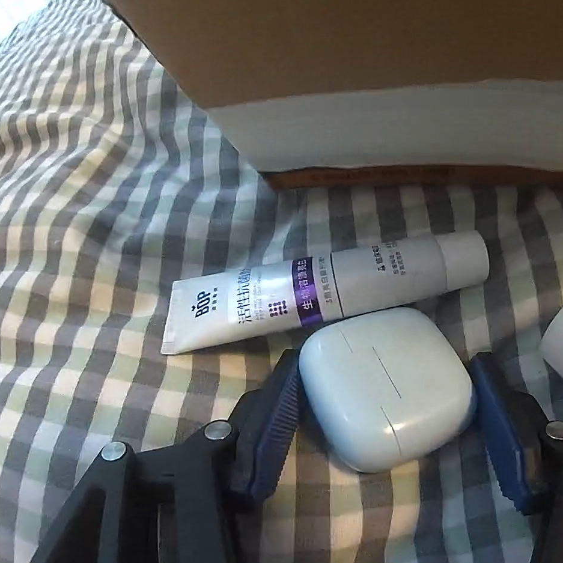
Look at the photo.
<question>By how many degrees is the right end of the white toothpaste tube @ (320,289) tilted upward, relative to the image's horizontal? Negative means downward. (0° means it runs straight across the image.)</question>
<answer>12</answer>
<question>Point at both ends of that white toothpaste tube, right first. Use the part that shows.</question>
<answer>(487,252) and (155,324)</answer>
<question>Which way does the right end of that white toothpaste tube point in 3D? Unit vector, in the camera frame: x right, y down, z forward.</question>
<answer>[0.96, -0.21, -0.19]</answer>
